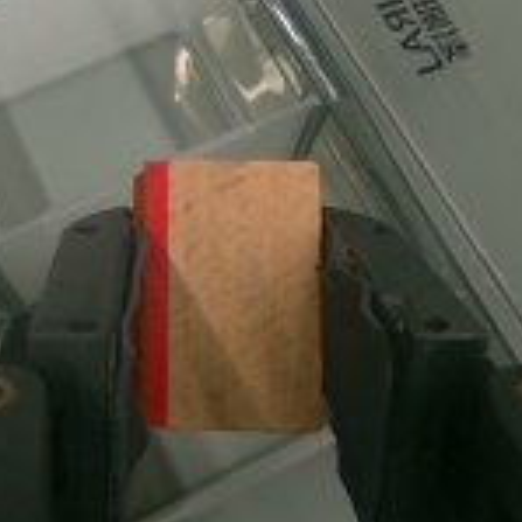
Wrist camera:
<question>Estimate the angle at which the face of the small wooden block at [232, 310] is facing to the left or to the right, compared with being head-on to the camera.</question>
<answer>Right by 6 deg.</answer>
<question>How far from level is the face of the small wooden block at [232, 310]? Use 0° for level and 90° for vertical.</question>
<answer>21 deg.</answer>
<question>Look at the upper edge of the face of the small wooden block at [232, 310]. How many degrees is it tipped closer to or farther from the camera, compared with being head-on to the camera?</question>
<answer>Closer by 8 deg.</answer>
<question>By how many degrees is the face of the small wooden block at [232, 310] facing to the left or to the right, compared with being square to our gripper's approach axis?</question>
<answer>0 deg.</answer>
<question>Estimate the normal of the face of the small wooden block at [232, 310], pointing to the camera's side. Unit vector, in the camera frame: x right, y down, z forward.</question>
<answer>[0.14, 0.07, -0.99]</answer>
